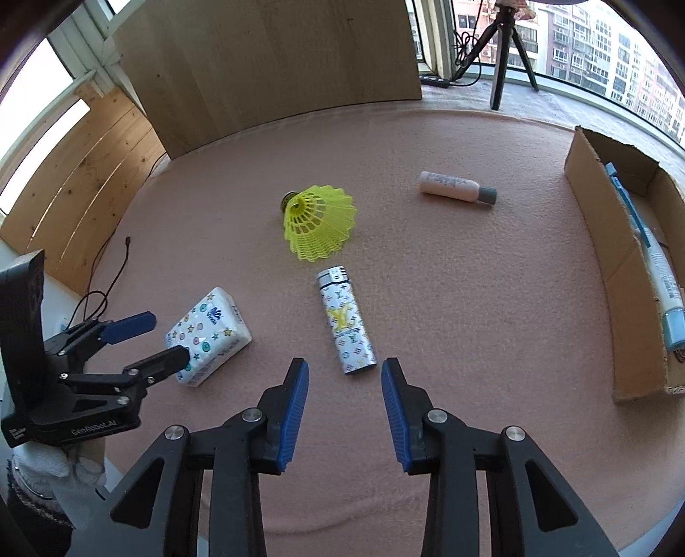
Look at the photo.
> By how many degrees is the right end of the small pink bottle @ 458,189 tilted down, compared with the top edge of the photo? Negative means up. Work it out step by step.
Ends: right 496,199; left 418,181
Result: 13
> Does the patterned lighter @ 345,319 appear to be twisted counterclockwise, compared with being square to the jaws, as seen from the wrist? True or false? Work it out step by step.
Ends: upper 328,268; lower 362,369
Axis, lower to upper (right, down, forward): [-0.29, -0.80, 0.53]
Fingers: [0.00, -0.19, 0.98]
Result: true
